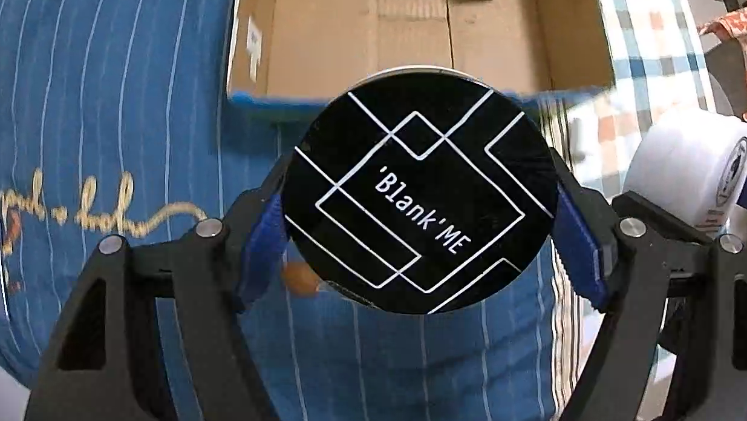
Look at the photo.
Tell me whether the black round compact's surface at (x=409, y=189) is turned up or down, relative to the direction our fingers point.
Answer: up
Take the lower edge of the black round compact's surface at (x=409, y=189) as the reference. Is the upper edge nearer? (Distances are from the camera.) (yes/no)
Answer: yes
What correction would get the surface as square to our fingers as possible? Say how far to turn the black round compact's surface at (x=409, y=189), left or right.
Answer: turn it left by 3°
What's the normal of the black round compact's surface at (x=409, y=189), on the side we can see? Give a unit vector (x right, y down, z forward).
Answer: [-0.05, 0.43, -0.90]
